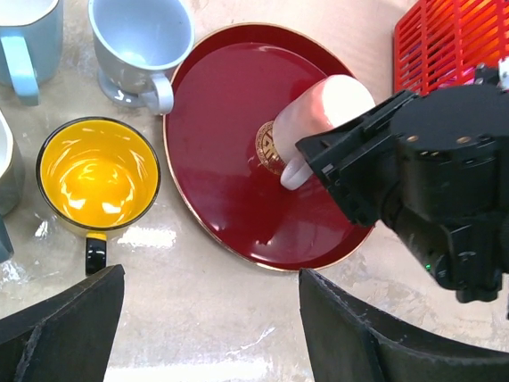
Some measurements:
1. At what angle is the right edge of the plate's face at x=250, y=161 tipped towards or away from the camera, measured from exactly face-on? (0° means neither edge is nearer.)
away from the camera by 27°
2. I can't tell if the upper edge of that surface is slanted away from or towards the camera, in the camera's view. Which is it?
away from the camera
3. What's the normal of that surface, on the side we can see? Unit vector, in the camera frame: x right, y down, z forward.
x=0.44, y=-0.24, z=-0.87
